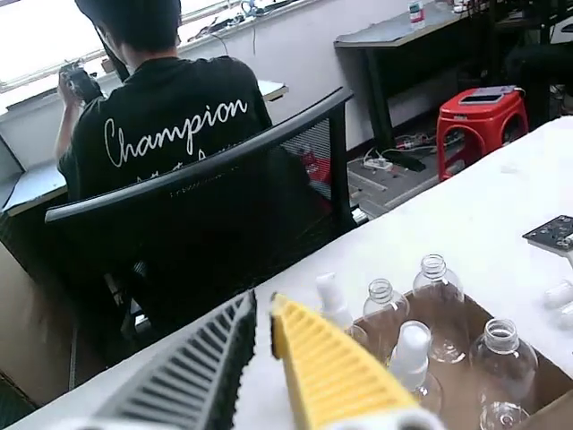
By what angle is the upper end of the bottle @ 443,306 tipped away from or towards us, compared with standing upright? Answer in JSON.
{"direction": "none", "degrees": 0}
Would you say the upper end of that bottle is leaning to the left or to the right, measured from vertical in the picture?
left
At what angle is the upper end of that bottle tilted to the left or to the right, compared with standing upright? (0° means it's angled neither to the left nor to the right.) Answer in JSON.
{"direction": "left", "degrees": 3}
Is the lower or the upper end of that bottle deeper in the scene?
lower
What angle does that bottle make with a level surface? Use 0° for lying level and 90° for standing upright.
87 deg
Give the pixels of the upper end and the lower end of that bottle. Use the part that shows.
431,254 and 457,363
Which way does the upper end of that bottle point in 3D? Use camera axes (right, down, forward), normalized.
(-0.35, -0.83, -0.45)
